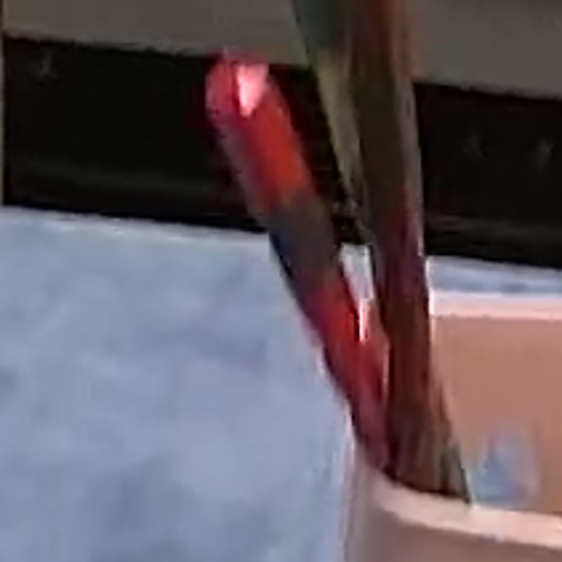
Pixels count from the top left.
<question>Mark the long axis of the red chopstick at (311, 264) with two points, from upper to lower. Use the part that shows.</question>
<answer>(226, 59) and (395, 469)</answer>
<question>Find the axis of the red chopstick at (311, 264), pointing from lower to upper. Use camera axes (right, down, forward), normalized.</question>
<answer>[-0.26, -0.60, -0.76]</answer>
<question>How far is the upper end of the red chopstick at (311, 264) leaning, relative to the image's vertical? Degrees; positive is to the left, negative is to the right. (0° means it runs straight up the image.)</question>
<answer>22</answer>
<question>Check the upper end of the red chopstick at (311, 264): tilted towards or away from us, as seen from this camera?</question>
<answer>towards us</answer>
